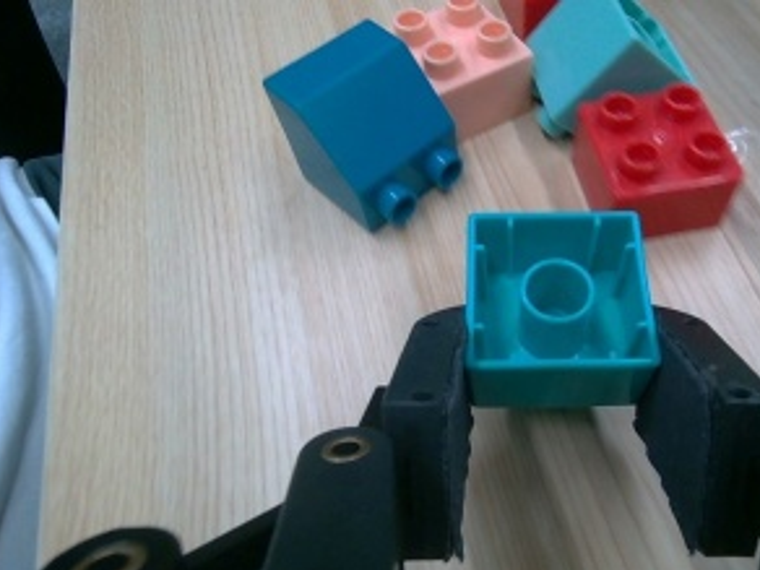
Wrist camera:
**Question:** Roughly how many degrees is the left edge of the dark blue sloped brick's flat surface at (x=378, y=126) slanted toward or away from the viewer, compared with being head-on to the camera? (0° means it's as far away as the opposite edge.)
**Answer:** 16° toward

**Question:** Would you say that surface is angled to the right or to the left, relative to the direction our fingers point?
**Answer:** right

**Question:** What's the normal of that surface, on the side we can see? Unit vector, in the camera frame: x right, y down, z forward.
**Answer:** (0.26, 0.08, -0.96)

